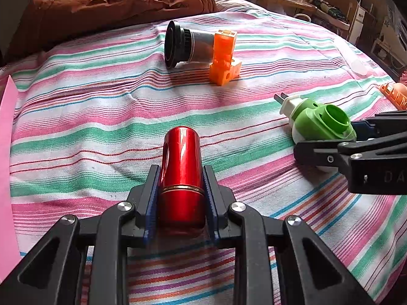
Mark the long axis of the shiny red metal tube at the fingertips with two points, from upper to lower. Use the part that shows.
[183, 126] and [179, 230]
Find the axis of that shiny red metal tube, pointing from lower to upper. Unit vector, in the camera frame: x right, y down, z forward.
[-0.04, -0.80, 0.60]
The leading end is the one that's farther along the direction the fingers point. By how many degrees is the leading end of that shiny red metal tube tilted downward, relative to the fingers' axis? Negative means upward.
-28
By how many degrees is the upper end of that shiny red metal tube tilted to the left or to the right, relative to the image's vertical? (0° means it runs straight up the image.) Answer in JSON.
{"direction": "right", "degrees": 2}
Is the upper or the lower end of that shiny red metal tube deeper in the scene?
upper
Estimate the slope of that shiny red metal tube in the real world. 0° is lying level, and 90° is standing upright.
1 deg
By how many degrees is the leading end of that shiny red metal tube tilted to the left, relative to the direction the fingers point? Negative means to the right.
-3
